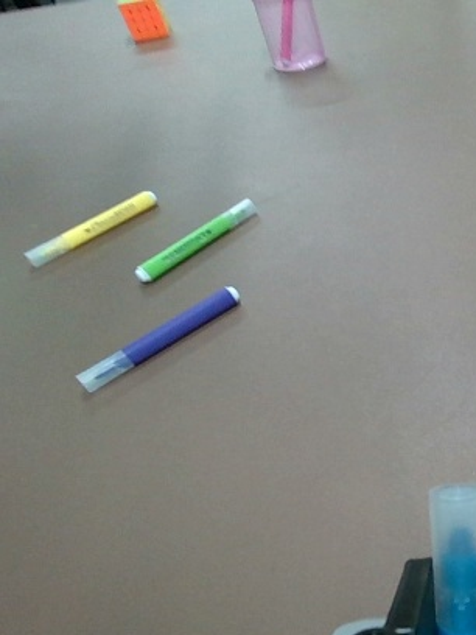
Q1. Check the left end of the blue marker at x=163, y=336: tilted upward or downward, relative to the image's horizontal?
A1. Downward

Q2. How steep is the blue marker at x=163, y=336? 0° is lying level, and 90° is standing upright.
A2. 1°

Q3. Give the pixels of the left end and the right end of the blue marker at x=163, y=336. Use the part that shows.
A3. x=82, y=385 and x=237, y=292

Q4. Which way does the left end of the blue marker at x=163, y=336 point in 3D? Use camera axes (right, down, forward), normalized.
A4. (-0.81, 0.55, -0.20)

